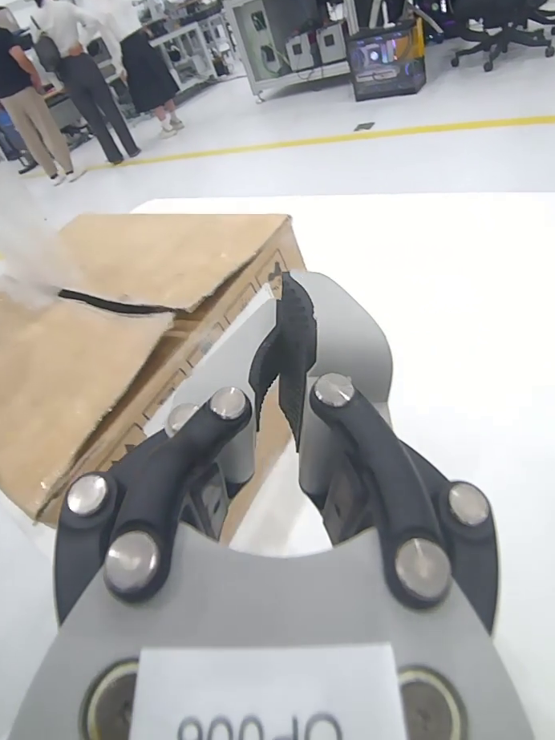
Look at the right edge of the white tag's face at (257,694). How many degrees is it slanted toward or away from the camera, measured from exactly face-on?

Toward by 3 degrees.

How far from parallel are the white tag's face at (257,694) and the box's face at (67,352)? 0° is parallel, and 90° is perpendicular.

17 degrees.

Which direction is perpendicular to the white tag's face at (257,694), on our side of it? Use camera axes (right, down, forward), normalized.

[-0.02, -0.66, -0.75]

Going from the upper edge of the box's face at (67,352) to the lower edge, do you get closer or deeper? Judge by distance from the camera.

Closer.

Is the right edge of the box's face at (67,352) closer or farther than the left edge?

Closer.

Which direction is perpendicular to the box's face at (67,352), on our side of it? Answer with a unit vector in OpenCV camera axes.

[-0.31, -0.58, -0.75]

